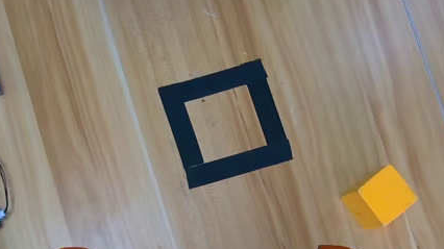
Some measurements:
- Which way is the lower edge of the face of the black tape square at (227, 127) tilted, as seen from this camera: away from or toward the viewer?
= toward the viewer
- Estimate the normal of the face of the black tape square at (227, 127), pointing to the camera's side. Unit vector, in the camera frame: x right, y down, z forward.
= (0.09, -0.32, -0.94)
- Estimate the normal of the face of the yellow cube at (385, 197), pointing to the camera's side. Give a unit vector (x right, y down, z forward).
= (0.05, -0.35, -0.94)
